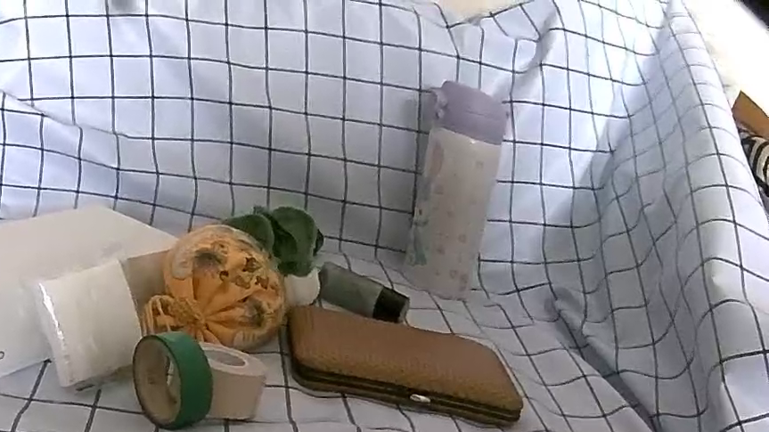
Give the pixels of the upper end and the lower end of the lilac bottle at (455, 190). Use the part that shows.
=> (470, 87) and (434, 293)
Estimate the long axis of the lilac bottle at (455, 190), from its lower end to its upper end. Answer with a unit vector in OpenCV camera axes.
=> x=0.20, y=-0.95, z=-0.25
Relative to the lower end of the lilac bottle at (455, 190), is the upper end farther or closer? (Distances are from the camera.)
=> closer
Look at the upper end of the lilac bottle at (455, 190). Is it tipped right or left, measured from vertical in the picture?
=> right
